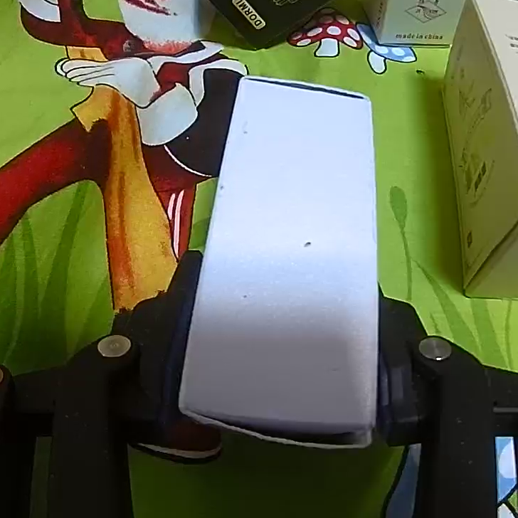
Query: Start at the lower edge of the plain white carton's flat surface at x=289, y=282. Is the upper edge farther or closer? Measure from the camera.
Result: farther
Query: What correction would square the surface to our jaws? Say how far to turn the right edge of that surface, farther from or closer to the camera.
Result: turn it closer to the camera by 2 degrees
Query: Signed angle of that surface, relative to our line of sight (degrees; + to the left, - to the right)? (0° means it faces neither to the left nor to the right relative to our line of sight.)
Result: -5
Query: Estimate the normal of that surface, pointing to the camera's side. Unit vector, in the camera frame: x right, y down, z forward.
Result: x=0.02, y=-0.35, z=-0.94
